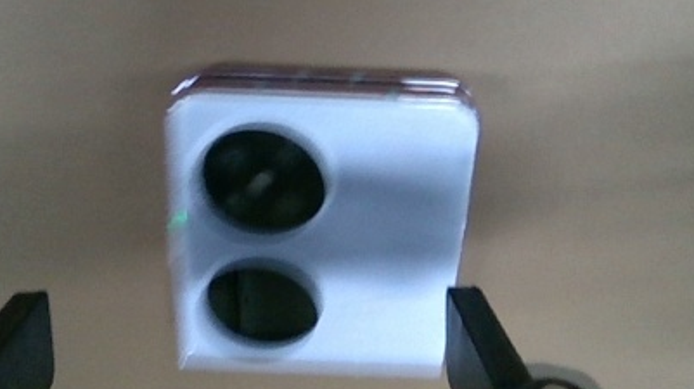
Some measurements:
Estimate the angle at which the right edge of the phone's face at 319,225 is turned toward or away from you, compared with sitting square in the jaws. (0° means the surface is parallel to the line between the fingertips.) toward by 2°
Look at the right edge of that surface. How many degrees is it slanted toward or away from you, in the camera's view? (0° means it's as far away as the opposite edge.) 0°
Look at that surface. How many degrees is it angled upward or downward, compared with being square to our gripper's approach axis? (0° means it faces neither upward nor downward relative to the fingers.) down by 14°
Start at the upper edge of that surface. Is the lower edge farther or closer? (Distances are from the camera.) farther
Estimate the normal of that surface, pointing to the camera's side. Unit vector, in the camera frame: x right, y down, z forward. (0.04, 0.54, -0.84)
